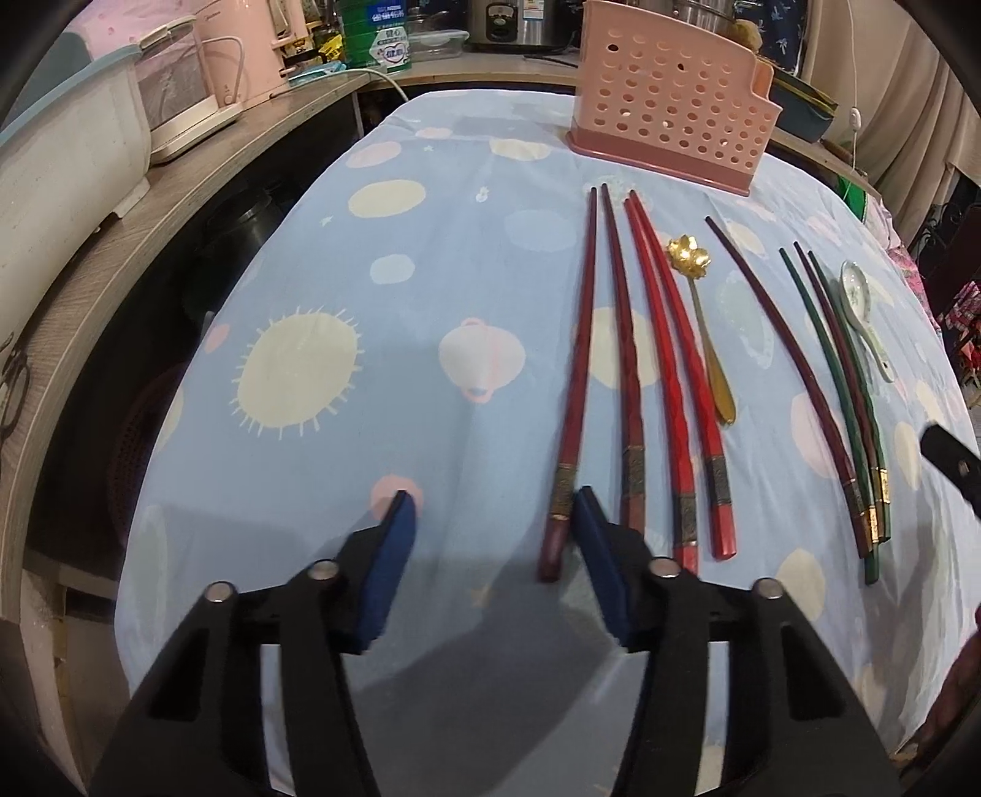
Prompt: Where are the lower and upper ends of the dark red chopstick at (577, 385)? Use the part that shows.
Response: (545, 581) and (593, 187)

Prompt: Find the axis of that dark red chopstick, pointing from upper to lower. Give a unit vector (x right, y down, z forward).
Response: [-0.22, 0.84, -0.49]

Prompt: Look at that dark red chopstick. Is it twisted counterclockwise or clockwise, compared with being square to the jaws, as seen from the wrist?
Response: clockwise

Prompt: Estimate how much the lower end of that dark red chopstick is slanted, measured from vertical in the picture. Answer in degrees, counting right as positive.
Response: -7

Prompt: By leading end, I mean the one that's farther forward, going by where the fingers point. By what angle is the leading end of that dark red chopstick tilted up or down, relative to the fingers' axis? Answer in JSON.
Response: {"direction": "up", "degrees": 45}

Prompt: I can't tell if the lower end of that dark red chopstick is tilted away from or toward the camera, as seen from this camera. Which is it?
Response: toward

